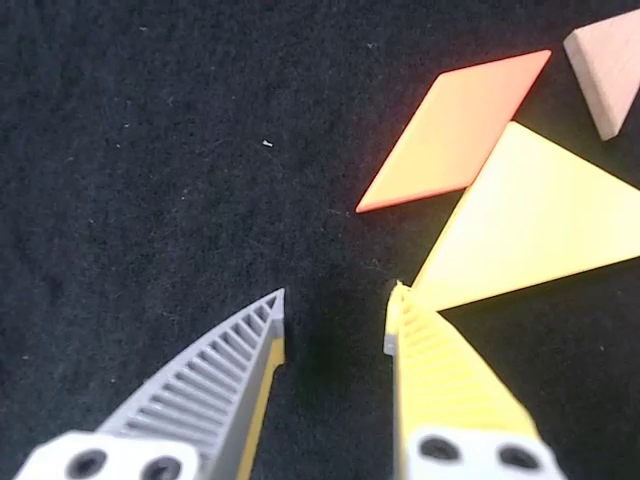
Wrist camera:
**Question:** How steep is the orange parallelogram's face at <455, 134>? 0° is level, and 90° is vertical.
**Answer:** 1 degree.

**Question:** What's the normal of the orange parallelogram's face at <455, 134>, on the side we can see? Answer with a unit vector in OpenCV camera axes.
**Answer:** x=0.02, y=-0.06, z=-1.00

